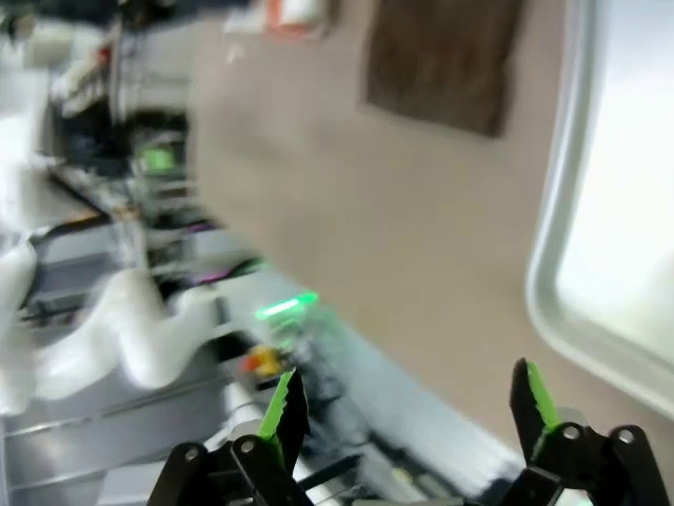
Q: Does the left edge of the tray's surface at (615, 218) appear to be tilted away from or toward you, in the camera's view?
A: away
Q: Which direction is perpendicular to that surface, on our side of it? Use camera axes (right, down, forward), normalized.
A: (-0.76, 0.17, -0.63)
